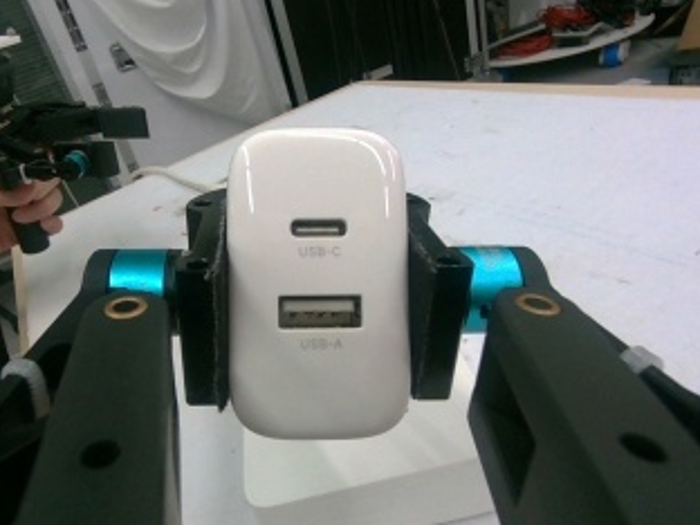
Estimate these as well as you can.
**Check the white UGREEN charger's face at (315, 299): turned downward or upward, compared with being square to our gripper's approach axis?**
Up.

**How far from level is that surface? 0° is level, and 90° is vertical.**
60°.

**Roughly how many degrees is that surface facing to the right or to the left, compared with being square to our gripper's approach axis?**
Left by 5°.

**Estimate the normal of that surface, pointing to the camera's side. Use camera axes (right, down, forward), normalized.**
(0.09, 0.01, -1.00)

